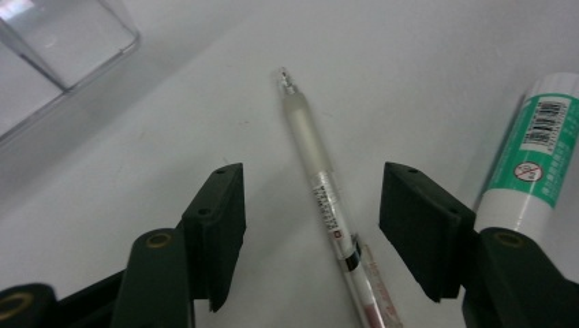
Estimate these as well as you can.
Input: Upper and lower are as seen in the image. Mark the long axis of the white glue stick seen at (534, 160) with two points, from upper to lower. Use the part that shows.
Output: (563, 73) and (508, 240)
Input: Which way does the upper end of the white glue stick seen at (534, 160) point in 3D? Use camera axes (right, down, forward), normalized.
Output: x=0.50, y=-0.81, z=0.29
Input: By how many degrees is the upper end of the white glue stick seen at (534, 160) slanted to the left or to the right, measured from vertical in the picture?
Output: To the right by 18°
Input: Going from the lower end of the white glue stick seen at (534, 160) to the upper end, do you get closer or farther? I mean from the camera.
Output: Farther
